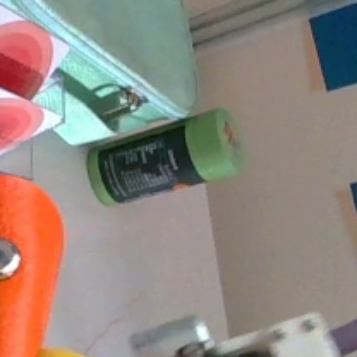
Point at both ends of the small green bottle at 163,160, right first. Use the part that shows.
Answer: 238,138 and 90,182
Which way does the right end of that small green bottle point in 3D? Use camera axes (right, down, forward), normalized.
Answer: x=0.91, y=-0.26, z=-0.33
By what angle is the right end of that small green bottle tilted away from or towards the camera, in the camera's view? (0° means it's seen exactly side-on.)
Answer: towards the camera by 20°
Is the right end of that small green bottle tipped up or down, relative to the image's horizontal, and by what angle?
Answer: up by 16°
